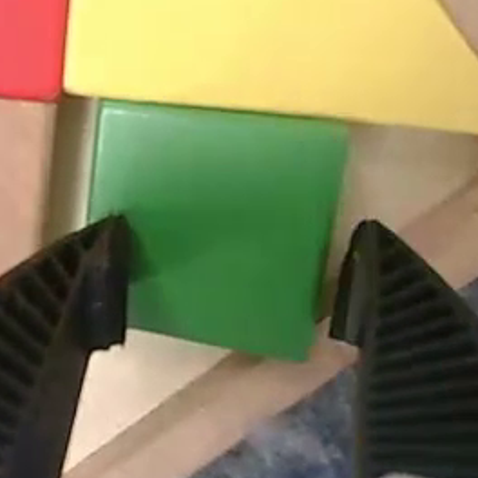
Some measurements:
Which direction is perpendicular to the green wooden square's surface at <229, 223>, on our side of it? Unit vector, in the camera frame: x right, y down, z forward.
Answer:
[0.04, 0.36, -0.93]
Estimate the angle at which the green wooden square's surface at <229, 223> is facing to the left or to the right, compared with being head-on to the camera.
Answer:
2° to the right
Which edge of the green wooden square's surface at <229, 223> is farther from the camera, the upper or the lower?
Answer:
the lower edge
